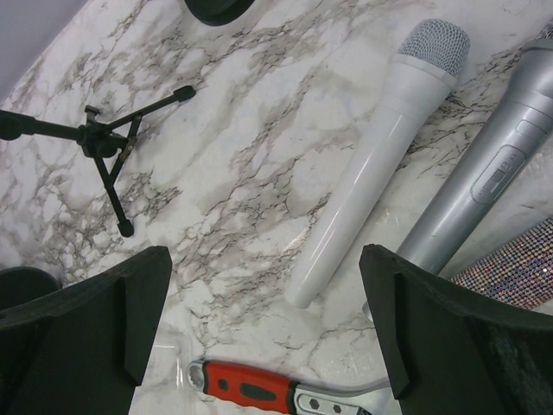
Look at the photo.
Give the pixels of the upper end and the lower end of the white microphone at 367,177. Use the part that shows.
451,24 and 295,306
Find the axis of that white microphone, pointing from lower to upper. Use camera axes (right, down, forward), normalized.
(0.40, -0.85, -0.33)
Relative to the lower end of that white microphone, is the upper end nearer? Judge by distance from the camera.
Yes.
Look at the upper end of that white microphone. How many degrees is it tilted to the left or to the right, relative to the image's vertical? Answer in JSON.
{"direction": "right", "degrees": 29}
